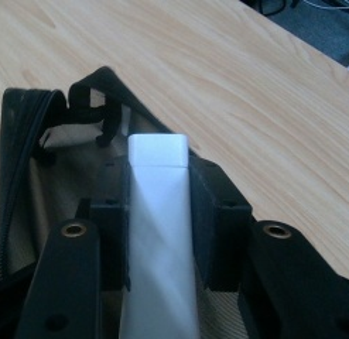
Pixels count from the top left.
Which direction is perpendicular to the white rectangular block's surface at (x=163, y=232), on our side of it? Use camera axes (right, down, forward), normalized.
x=0.15, y=-0.39, z=-0.91
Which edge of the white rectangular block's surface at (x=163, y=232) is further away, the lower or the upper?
The upper edge.
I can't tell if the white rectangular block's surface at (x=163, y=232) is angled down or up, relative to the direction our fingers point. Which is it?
Up.
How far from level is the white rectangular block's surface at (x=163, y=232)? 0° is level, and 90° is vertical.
10 degrees.
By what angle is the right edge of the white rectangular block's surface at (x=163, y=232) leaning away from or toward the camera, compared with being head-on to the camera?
7 degrees away from the camera.
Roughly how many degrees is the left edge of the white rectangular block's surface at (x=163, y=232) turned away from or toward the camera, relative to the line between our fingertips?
0 degrees.
